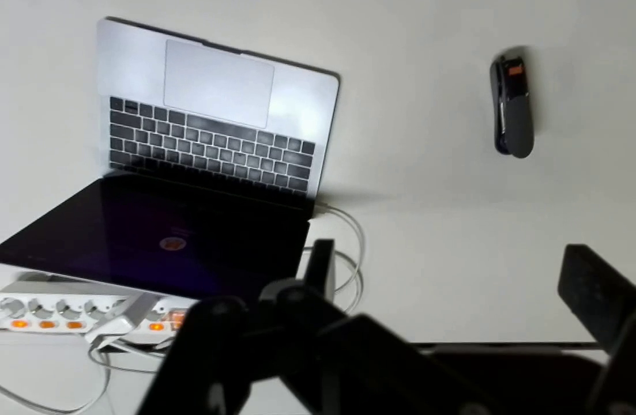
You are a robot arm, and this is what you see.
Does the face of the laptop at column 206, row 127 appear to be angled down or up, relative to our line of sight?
Down.
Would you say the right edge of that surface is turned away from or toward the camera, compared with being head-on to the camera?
Toward.
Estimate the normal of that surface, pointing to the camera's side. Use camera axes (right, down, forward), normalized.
[-0.10, 0.37, -0.92]
